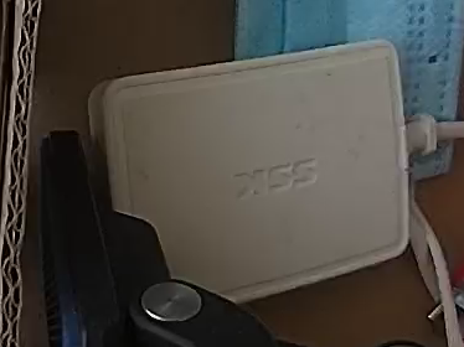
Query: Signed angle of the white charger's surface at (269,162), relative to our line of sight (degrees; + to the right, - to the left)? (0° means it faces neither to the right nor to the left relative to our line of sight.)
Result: 26
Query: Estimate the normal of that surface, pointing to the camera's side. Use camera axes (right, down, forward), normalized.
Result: (0.39, 0.08, -0.92)
